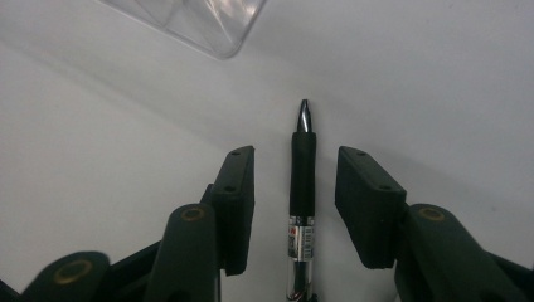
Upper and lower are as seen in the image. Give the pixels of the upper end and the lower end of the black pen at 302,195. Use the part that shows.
306,100 and 298,301
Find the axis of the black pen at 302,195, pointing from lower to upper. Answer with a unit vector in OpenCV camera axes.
[0.04, -1.00, 0.06]
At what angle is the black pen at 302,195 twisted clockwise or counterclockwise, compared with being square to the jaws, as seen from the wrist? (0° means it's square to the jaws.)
2 deg CW
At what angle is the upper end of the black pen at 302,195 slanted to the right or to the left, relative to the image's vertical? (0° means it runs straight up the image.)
2 deg right
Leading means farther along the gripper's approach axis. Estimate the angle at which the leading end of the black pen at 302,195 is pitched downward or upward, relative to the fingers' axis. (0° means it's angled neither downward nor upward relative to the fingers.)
69 deg up
